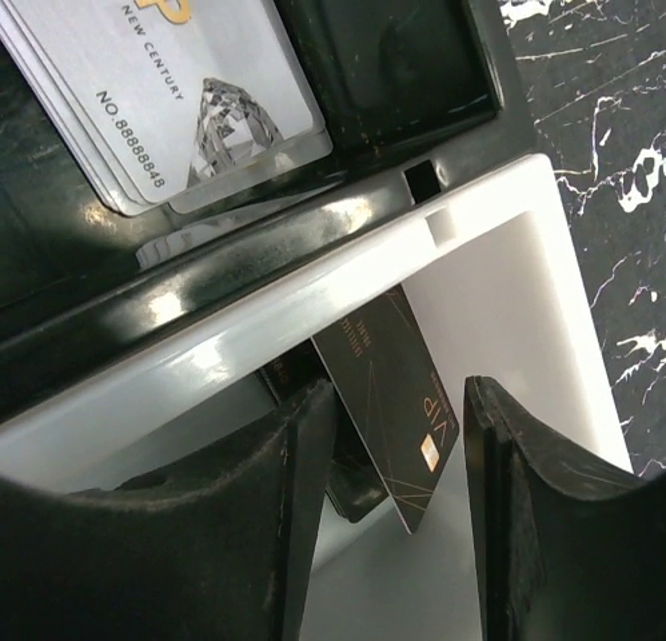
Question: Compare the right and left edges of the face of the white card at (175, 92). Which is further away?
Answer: right

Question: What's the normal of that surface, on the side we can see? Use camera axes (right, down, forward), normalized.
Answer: x=0.42, y=0.10, z=-0.90

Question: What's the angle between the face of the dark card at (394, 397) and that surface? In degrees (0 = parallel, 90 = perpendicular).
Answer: 17°

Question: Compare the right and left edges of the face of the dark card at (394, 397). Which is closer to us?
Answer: left

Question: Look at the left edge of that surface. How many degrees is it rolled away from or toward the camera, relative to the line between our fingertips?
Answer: toward by 49°

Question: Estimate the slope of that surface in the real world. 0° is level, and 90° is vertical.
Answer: 16°

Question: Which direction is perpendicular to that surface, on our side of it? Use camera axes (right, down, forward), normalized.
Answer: x=0.65, y=-0.01, z=-0.76

